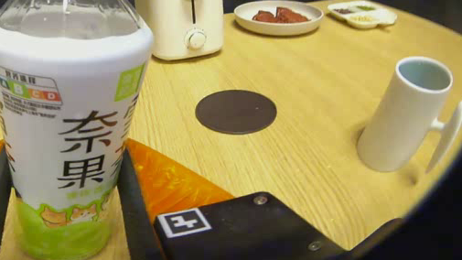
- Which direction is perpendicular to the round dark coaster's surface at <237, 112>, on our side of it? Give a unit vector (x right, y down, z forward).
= (0.14, -0.73, -0.67)
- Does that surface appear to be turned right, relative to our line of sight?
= Yes
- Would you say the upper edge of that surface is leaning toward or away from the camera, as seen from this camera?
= Away
